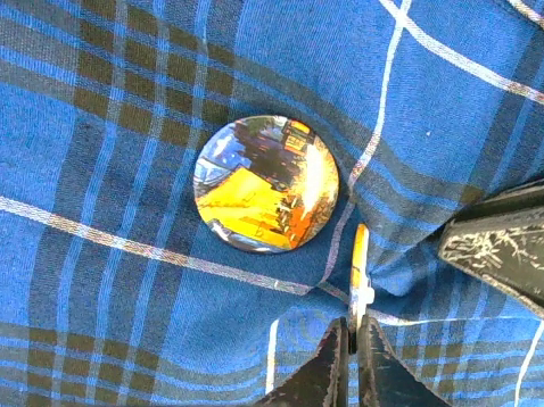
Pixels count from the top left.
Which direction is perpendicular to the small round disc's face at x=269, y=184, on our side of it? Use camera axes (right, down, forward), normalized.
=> (0.12, 0.20, -0.97)
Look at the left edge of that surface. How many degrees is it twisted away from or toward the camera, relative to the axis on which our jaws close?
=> toward by 18 deg
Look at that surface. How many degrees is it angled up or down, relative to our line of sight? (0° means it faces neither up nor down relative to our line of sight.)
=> down by 9 deg
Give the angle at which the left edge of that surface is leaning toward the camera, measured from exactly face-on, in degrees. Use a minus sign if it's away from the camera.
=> 7
